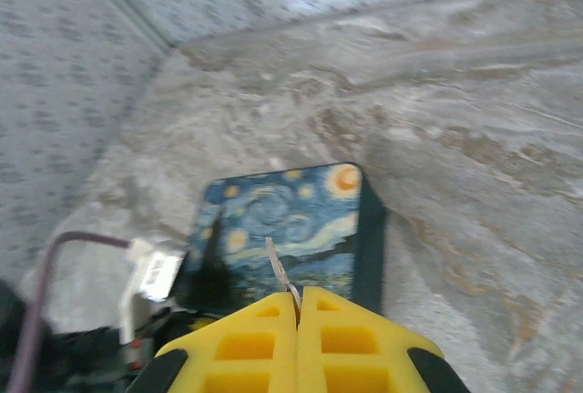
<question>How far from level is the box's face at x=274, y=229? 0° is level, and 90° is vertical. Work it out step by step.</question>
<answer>Normal (right, down, forward): (-0.49, -0.37, -0.79)
Up: (-0.48, -0.44, -0.76)
Result: 4°.</answer>
